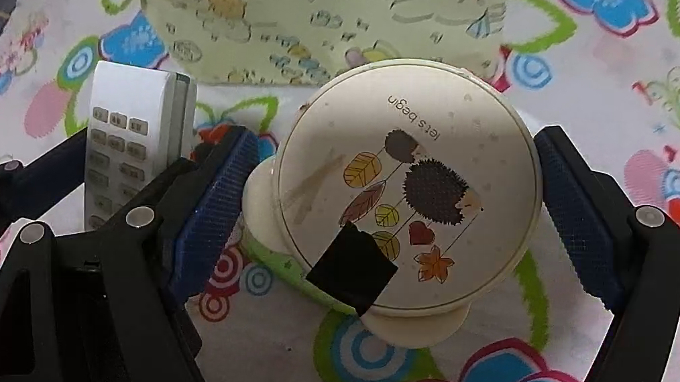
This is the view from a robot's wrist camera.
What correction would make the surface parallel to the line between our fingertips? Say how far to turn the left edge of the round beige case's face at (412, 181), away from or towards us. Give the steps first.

Normal (right, down, forward): [-0.09, -0.17, -0.98]
Line between the fingertips: [0.99, 0.03, -0.13]
Result: turn it away from us by 1 degree

